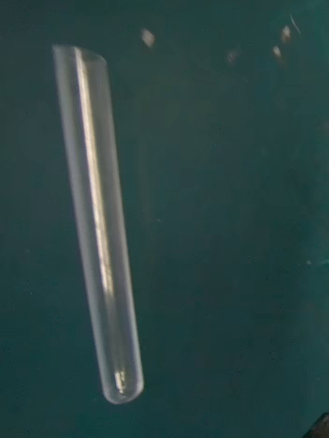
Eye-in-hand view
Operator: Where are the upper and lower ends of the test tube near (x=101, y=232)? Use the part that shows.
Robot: (x=76, y=47) and (x=123, y=403)
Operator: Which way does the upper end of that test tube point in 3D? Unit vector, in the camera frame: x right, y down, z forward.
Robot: (-0.07, -1.00, -0.02)
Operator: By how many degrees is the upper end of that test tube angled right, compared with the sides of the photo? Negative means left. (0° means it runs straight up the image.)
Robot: -7
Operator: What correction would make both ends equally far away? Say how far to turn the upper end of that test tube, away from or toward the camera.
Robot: Turn it 2° away from the camera.
